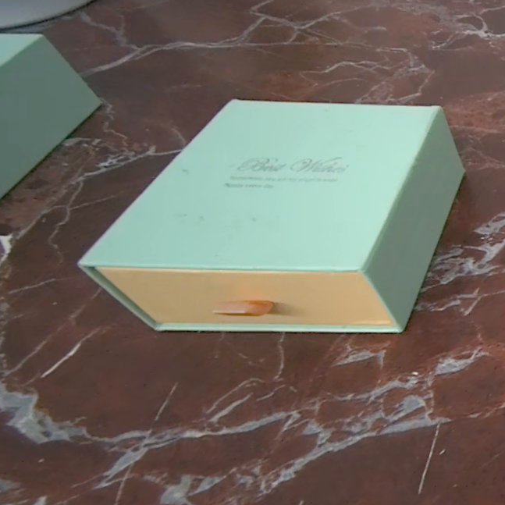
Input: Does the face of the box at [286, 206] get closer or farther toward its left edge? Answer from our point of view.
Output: Farther.
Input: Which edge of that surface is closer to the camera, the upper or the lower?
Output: Lower.
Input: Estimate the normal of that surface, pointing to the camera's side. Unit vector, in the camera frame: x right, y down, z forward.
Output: (-0.45, -0.66, -0.60)
